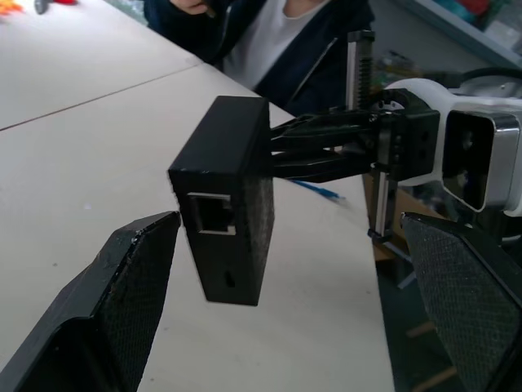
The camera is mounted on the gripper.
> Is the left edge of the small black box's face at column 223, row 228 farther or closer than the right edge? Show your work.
Normal (right, down, forward): x=-0.12, y=0.53, z=-0.84
Result: farther
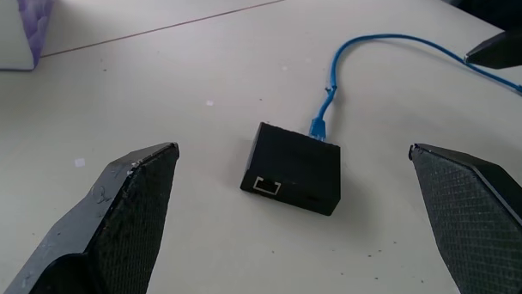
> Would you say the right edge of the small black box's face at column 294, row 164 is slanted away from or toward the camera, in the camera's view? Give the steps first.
Normal (right, down, forward): x=0.26, y=-0.64, z=-0.73
Result: away
